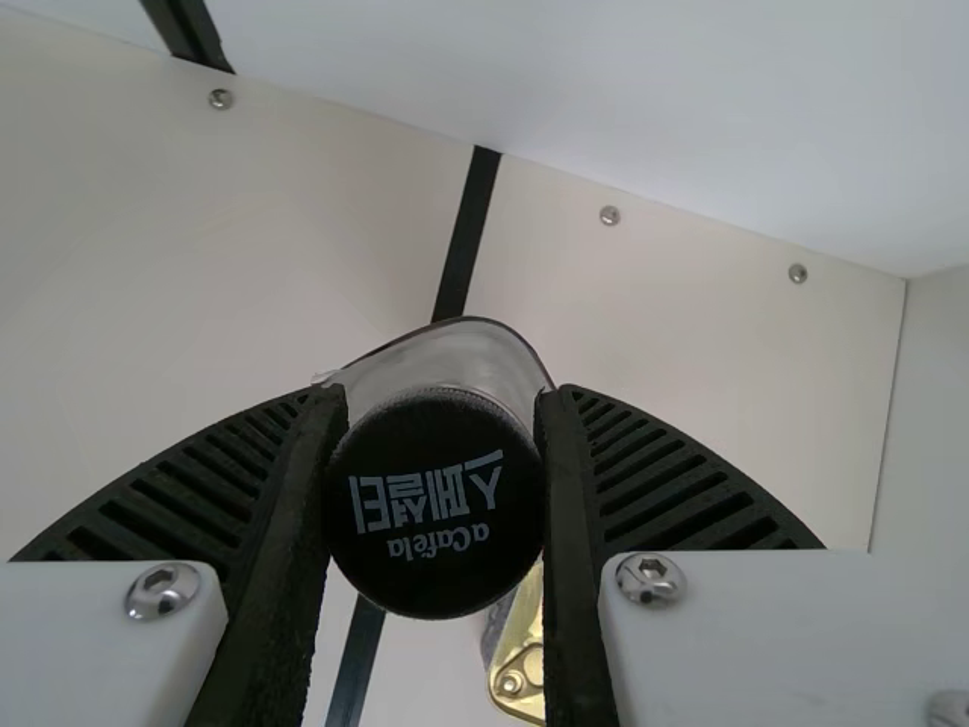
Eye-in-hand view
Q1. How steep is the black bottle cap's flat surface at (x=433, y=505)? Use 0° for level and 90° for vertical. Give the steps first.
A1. Normal (right, down, forward): (0.04, 0.11, -0.99)
Up: (0.14, -0.11, -0.98)
Result: 14°.

